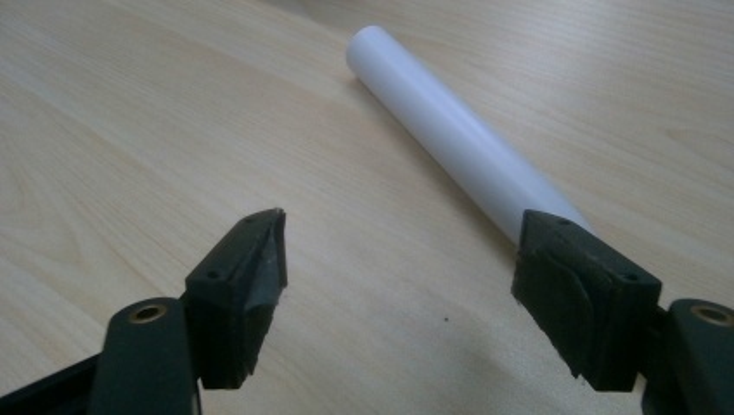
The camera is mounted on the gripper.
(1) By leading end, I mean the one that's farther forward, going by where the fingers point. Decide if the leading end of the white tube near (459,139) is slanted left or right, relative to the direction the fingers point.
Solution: Left.
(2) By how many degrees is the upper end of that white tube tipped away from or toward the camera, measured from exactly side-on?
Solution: Away from the camera by 29°.
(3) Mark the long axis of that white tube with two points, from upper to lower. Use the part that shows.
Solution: (356,34) and (565,247)
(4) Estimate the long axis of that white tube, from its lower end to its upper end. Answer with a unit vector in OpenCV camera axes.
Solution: (-0.52, -0.73, 0.45)
